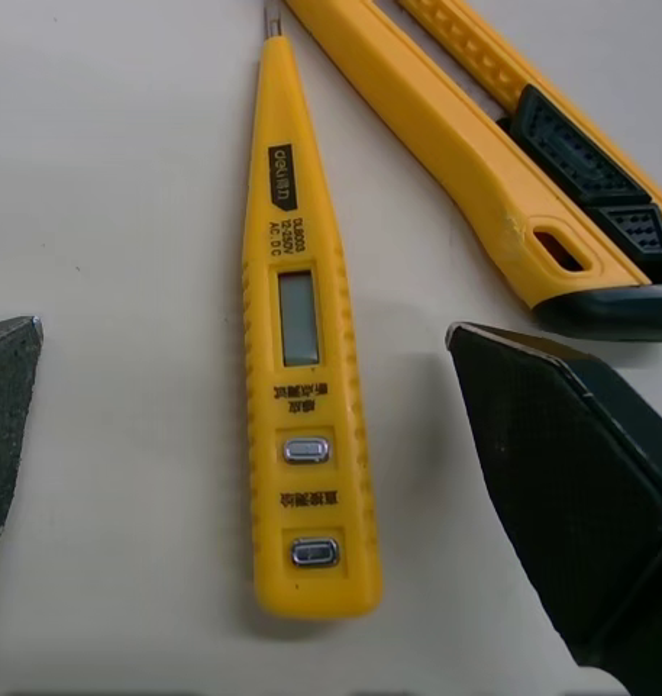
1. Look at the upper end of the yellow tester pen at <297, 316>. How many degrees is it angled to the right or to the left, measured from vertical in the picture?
5 deg to the left
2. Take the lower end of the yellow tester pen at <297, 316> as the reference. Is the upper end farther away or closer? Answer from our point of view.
farther away
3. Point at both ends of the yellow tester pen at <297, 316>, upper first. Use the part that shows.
<268, 1> and <323, 618>
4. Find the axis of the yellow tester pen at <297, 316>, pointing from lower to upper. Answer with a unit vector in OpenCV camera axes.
[-0.10, -0.90, 0.42]
